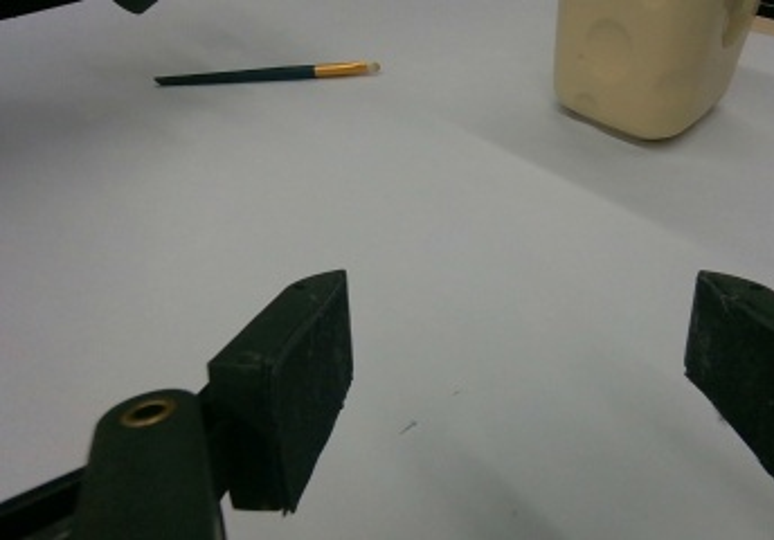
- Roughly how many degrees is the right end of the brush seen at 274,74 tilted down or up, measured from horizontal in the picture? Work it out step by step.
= Ends: right 379,67; left 156,82
Result: 4 degrees up
